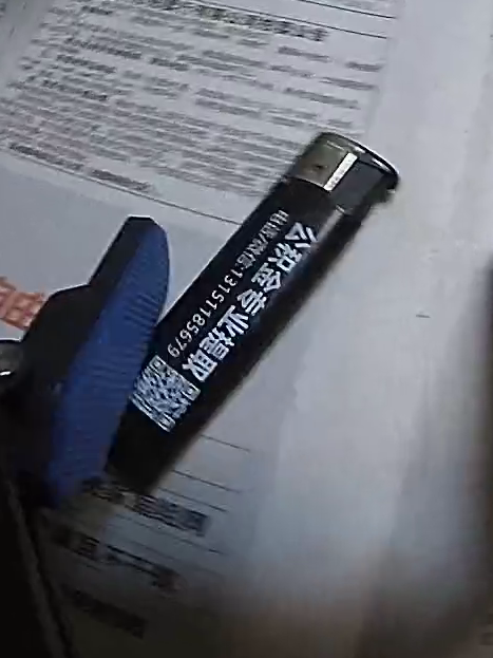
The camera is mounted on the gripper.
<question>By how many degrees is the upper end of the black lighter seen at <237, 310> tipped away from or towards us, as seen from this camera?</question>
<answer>Away by 2 degrees.</answer>
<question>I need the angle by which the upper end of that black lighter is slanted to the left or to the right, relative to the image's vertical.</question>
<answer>Right by 36 degrees.</answer>
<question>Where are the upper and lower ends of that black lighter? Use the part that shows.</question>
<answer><356, 141> and <116, 475></answer>
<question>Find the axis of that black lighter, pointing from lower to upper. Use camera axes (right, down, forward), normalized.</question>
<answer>(0.57, -0.82, 0.02)</answer>
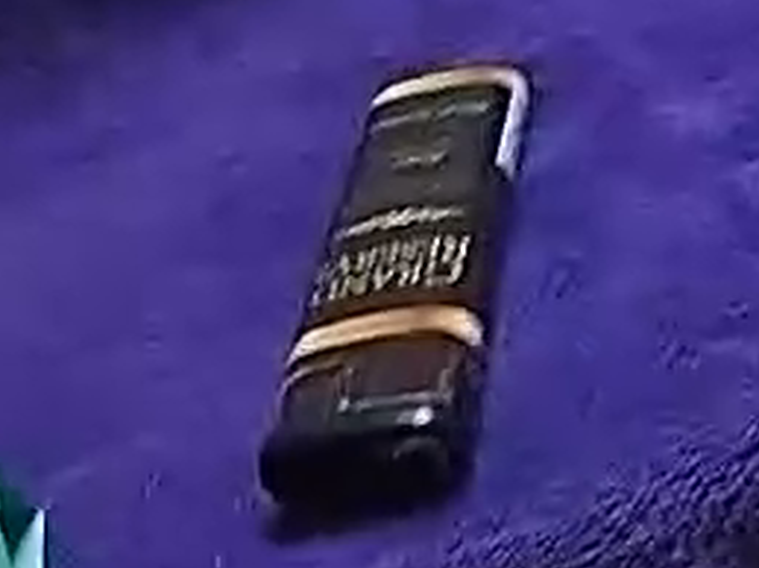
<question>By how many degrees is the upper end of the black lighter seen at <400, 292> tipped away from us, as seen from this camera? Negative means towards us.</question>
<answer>53</answer>
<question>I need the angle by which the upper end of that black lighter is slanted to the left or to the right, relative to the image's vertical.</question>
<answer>Right by 12 degrees.</answer>
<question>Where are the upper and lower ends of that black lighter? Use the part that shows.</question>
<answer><457, 52> and <353, 535></answer>
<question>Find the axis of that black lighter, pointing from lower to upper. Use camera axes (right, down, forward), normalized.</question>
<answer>(0.13, -0.60, 0.79)</answer>
